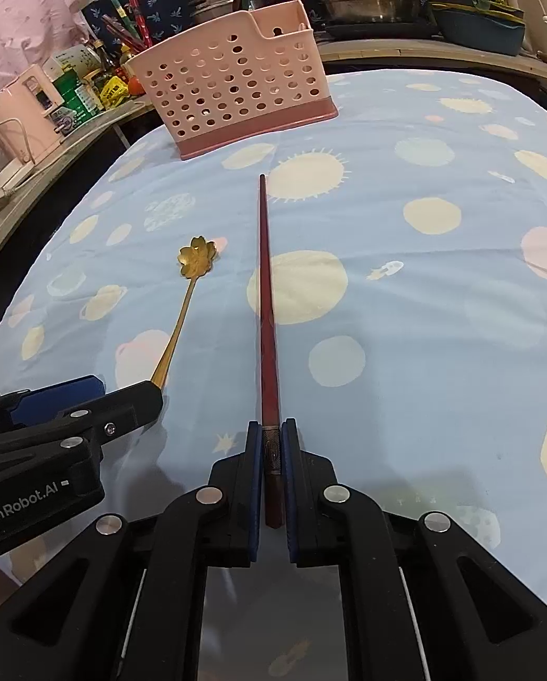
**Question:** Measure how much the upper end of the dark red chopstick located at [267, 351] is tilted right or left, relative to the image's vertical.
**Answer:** 2° left

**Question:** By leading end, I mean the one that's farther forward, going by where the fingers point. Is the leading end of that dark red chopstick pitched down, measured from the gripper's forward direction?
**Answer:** No

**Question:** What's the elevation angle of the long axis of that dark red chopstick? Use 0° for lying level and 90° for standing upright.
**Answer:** 2°

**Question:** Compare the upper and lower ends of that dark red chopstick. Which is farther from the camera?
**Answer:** Upper

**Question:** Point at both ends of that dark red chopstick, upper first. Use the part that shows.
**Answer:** [262, 174] and [274, 527]

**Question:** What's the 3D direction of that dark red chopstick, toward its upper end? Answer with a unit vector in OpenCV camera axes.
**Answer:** (-0.04, -0.82, 0.57)

